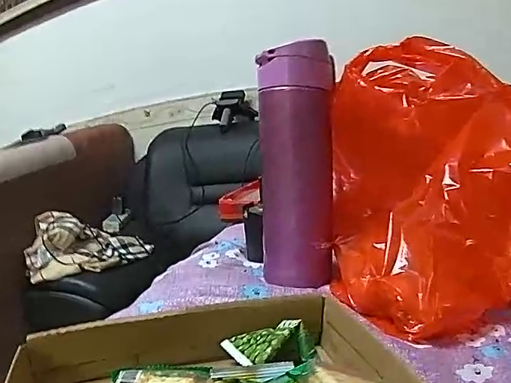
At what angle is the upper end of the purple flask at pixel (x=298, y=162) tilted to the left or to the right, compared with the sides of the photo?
1° to the left
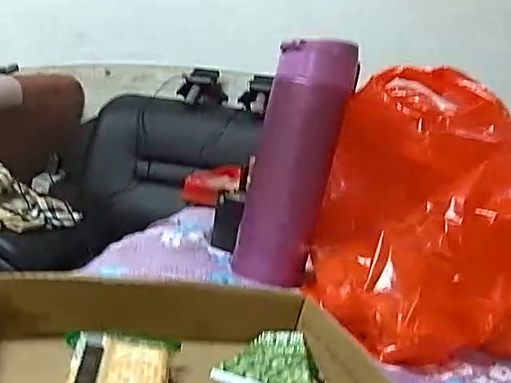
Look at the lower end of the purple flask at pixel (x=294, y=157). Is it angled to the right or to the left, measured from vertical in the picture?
to the left
